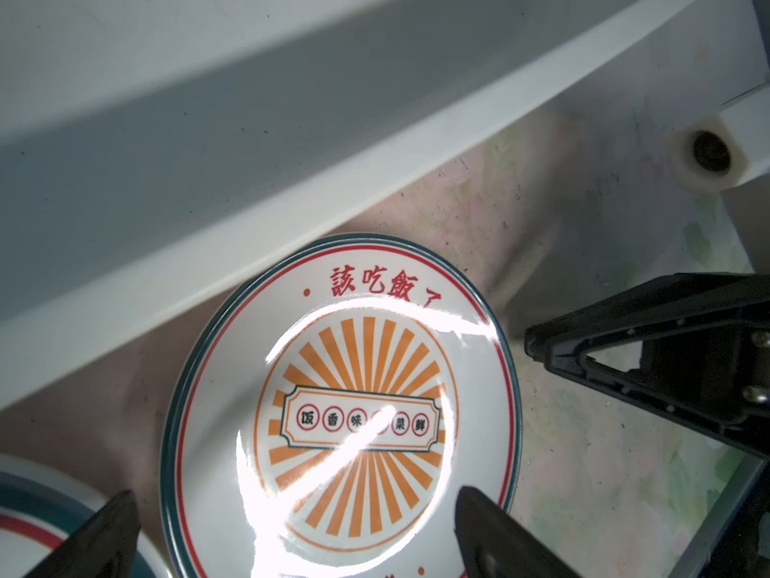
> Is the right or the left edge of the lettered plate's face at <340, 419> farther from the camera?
The right edge
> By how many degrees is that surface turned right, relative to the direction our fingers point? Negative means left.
19
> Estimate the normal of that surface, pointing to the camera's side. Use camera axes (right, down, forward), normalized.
[0.55, -0.07, -0.83]
